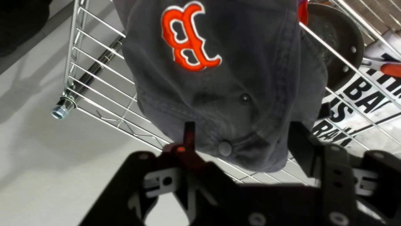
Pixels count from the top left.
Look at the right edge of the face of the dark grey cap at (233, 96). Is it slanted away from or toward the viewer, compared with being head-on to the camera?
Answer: toward
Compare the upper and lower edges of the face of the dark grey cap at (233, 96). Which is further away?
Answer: lower
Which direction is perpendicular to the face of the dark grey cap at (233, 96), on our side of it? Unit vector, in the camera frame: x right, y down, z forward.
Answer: x=-0.38, y=0.53, z=-0.76
